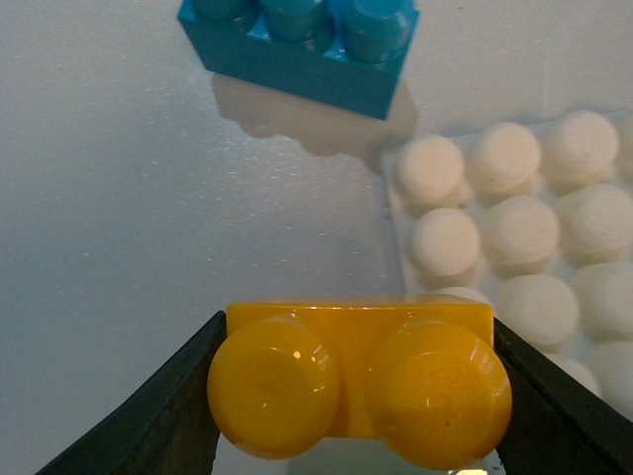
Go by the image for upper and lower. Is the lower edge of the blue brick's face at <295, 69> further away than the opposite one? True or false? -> true
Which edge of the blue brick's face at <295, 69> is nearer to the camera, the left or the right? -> the right edge
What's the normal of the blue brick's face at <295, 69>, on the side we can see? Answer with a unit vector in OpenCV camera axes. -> [-0.32, 0.94, -0.15]
